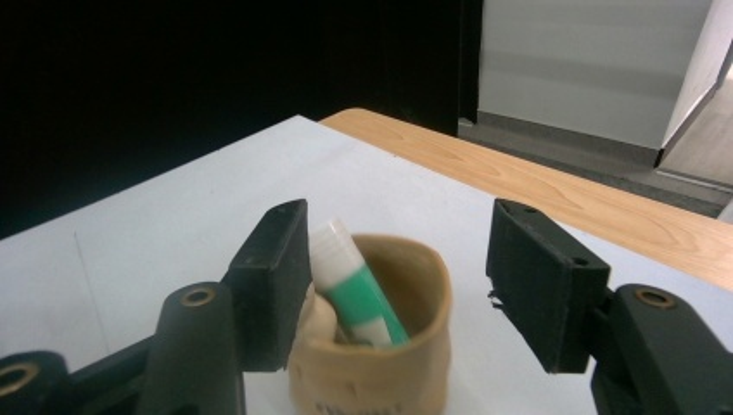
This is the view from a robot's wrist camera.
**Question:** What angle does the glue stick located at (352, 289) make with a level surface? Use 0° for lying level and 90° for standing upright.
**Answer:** 41°.

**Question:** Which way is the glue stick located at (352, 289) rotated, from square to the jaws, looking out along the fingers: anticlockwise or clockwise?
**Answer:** Anticlockwise.

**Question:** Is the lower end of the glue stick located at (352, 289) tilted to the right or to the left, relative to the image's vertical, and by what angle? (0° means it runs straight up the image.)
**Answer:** 31° to the right.

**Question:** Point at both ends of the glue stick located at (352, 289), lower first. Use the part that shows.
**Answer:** (390, 352) and (317, 229)

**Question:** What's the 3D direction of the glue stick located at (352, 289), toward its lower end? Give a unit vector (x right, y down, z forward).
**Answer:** [0.52, 0.84, -0.15]

